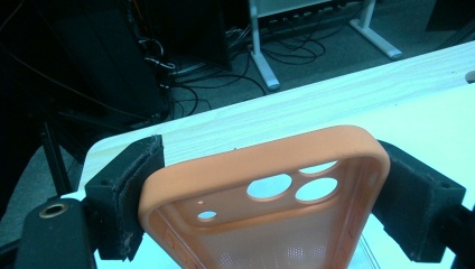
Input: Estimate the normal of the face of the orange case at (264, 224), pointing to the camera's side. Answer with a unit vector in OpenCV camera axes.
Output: [0.09, 0.64, -0.76]
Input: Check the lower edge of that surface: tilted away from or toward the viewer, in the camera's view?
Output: away
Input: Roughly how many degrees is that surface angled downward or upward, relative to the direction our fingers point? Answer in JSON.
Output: {"direction": "down", "degrees": 22}
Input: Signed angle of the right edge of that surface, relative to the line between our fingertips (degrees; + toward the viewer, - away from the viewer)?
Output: -5
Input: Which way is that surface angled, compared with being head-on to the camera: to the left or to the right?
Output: right
